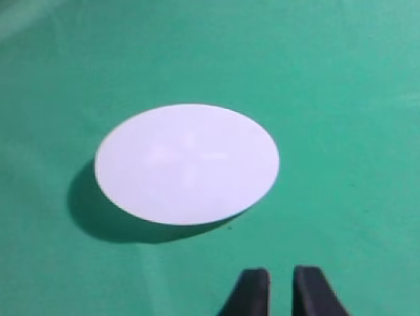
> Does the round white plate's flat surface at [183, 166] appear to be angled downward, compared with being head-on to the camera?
No.
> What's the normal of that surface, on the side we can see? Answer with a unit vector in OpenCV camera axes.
x=-0.06, y=-0.76, z=-0.65
